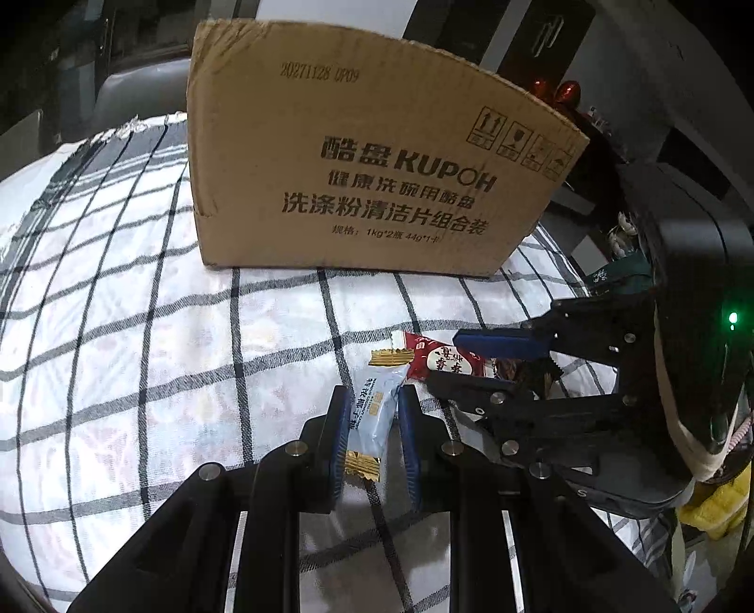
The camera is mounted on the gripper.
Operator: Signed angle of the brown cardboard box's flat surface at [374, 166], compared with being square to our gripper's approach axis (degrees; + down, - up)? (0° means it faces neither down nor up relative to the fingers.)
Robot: 44
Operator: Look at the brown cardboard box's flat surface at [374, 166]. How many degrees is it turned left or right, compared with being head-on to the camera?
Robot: 13 degrees right
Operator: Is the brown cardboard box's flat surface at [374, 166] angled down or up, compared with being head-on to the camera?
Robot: down
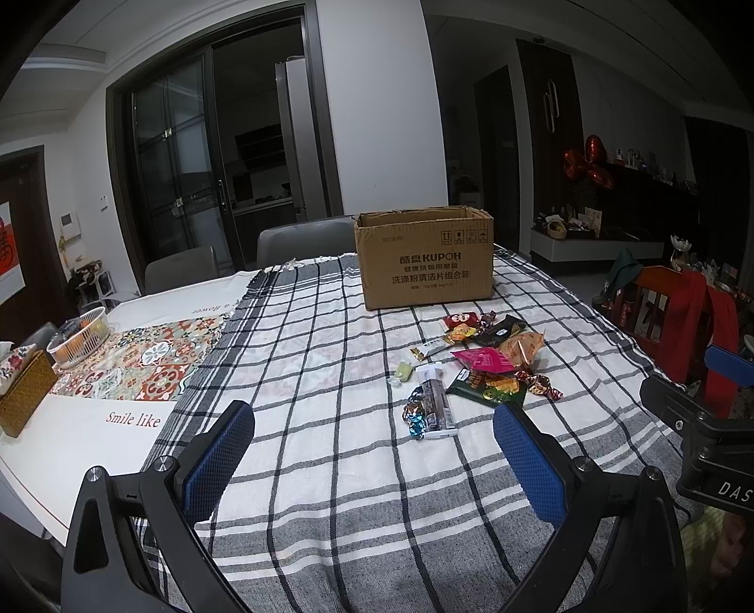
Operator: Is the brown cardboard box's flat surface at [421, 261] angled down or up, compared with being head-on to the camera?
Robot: down
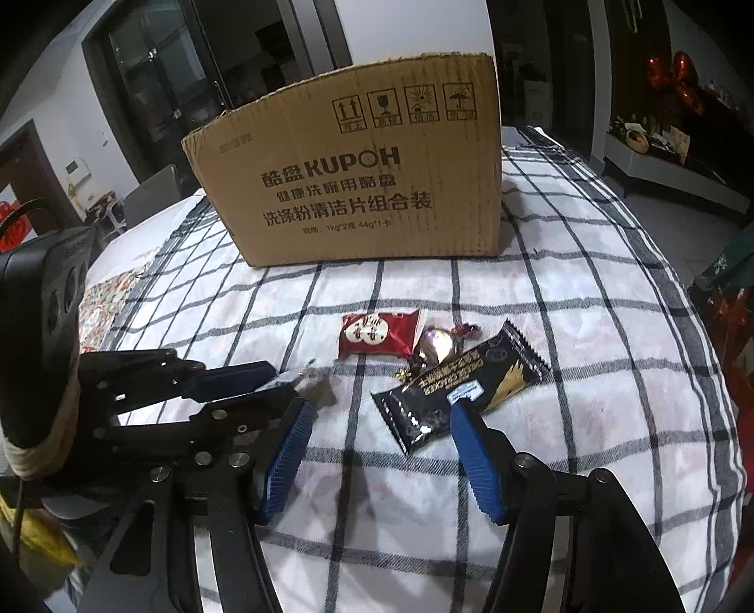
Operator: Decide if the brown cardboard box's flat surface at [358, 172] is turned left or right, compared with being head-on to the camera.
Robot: left
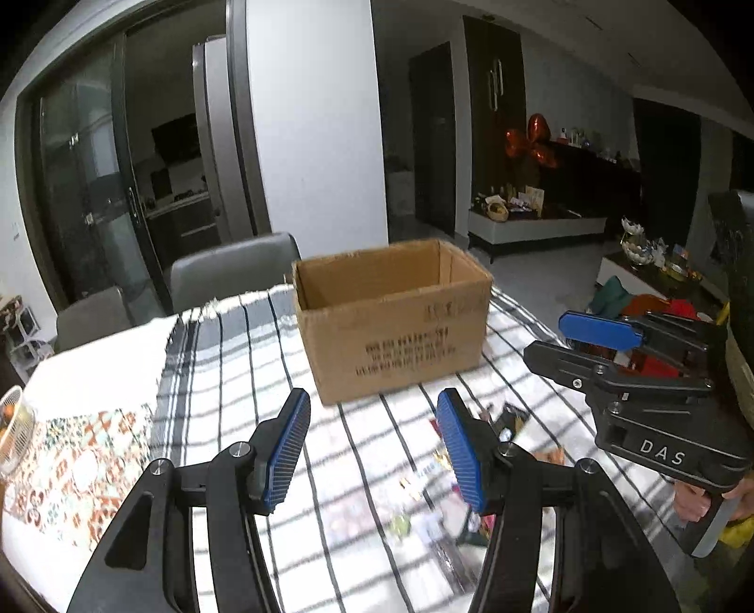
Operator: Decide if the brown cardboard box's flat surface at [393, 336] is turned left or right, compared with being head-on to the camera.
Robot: right
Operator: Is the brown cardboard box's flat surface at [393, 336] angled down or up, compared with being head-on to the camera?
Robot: down
